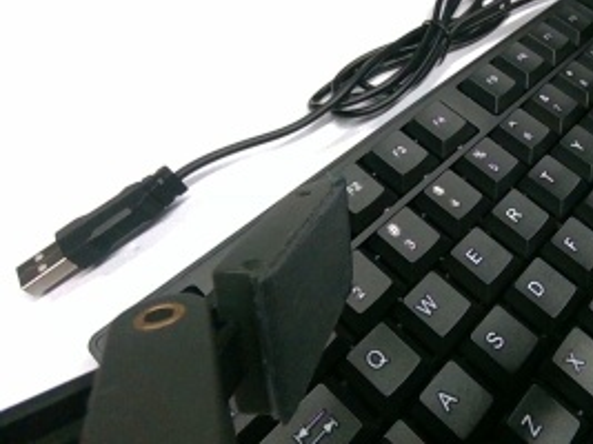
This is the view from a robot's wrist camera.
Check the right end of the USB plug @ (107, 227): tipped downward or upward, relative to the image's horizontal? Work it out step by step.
Ends: right (177, 176); left (23, 287)
Result: up
